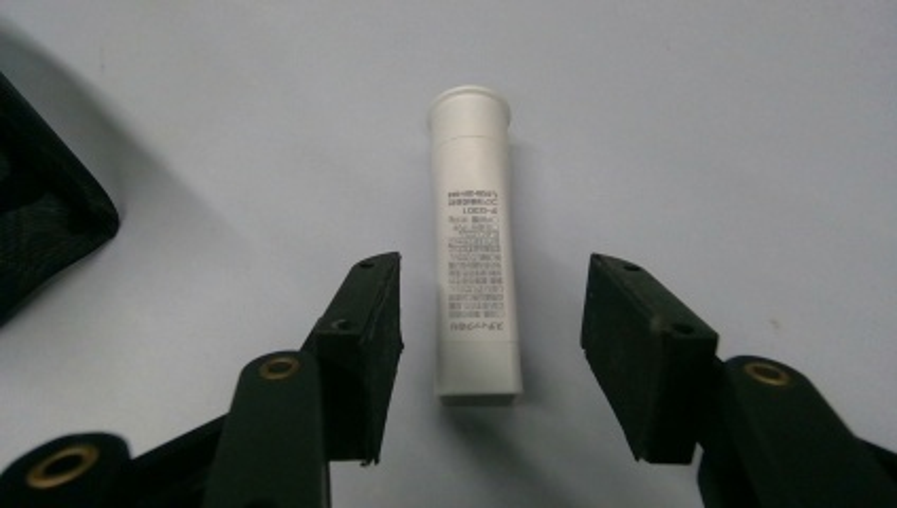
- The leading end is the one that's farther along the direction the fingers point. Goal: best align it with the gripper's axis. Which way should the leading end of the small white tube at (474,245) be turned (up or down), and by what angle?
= Turn it down by 46 deg.
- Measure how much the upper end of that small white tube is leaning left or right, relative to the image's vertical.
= Left by 2 deg.
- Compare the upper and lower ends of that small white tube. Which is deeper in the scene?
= The upper end.
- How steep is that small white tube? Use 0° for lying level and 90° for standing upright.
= 2 deg.
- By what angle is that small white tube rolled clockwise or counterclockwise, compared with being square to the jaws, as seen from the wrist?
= Counterclockwise by 1 deg.
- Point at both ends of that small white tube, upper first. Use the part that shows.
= (469,85) and (480,403)
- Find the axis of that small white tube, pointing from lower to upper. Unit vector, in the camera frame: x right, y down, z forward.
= x=-0.01, y=-0.90, z=0.44
